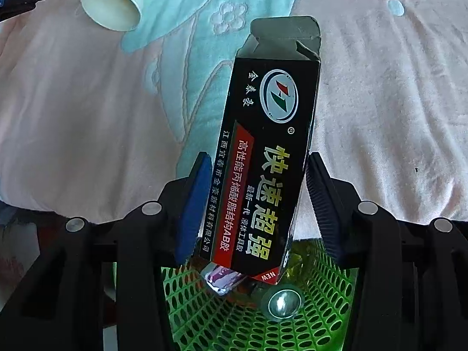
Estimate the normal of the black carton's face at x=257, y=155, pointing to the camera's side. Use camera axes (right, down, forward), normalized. x=-0.39, y=0.15, z=-0.91
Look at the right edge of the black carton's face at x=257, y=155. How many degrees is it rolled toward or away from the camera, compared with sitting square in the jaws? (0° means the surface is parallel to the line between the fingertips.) 19° toward the camera
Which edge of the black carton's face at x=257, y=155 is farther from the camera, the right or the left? the left edge
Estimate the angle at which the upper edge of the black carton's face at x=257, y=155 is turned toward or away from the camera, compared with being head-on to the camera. 5° toward the camera
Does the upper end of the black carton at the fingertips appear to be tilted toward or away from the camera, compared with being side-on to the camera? toward the camera
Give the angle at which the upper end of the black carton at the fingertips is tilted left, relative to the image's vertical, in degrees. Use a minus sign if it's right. -11
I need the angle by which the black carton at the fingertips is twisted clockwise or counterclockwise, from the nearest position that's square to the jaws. 11° clockwise
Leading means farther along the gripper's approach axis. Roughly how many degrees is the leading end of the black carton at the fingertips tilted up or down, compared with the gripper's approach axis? 70° up
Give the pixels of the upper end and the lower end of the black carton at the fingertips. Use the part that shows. x=288, y=12 and x=238, y=279
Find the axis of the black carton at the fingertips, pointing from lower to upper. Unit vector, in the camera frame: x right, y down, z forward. x=0.17, y=-0.96, z=-0.24
